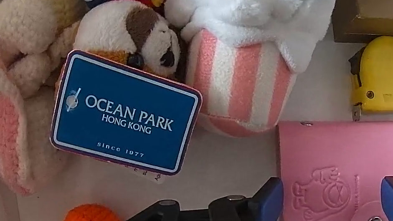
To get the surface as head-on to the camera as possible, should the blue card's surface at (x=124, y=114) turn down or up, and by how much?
turn it up by 14 degrees

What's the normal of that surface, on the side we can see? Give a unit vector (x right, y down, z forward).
x=0.22, y=0.23, z=-0.95

